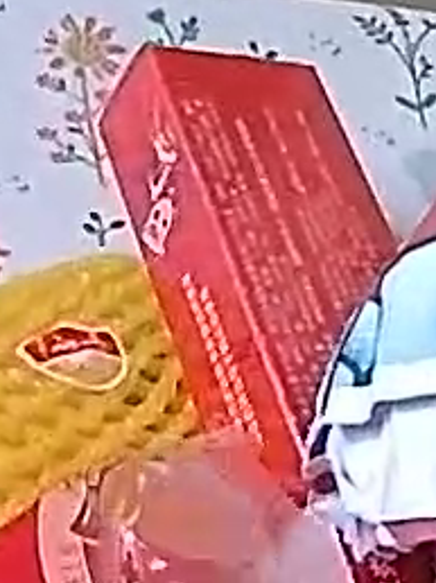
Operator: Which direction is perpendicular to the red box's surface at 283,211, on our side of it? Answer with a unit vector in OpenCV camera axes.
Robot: x=0.34, y=-0.62, z=-0.71
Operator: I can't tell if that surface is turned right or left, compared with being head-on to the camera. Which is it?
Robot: Right.
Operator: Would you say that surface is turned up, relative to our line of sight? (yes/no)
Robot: Yes.
